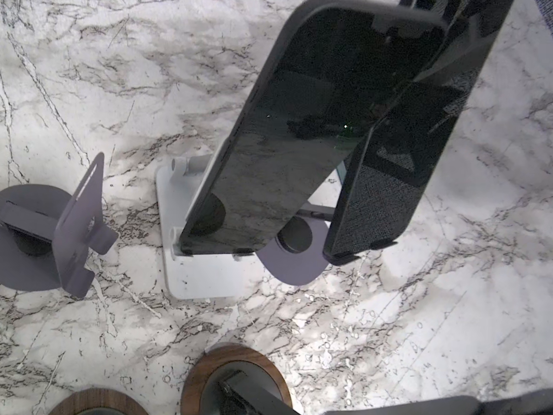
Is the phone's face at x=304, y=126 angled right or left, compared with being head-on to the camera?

Right.

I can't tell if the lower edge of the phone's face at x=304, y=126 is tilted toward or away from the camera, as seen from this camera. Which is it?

Away from the camera.

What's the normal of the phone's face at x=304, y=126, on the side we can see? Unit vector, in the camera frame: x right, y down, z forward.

[0.36, 0.77, -0.53]

